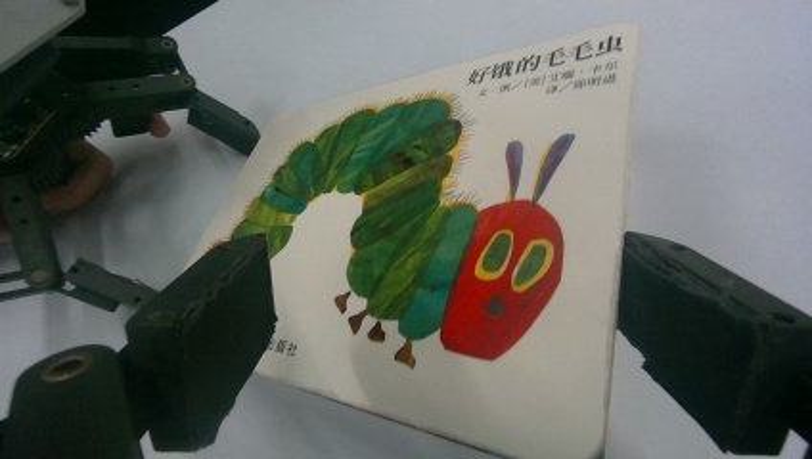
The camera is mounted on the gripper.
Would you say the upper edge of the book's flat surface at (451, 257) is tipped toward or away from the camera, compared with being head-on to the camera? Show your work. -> Normal (right, down, forward): [-0.51, -0.47, -0.72]
Result: away
